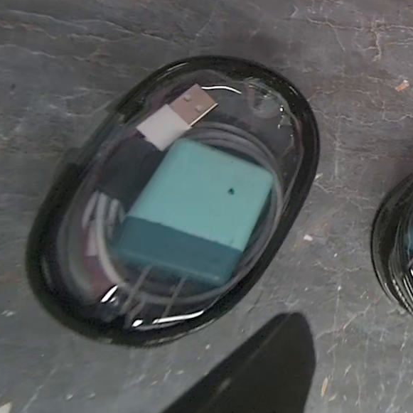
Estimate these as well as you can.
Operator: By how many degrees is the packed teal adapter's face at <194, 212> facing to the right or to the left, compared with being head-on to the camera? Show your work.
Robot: Normal (right, down, forward): x=0.02, y=-0.06, z=-1.00
Result: 0°
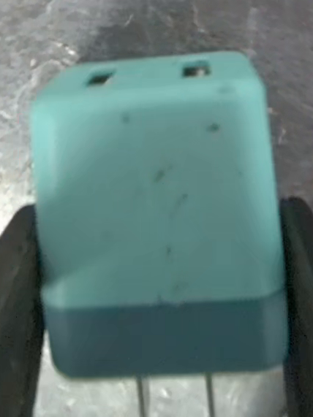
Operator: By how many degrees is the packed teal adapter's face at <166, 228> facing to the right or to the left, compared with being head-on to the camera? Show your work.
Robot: Normal (right, down, forward): x=-0.04, y=0.38, z=-0.92
Result: 1° left
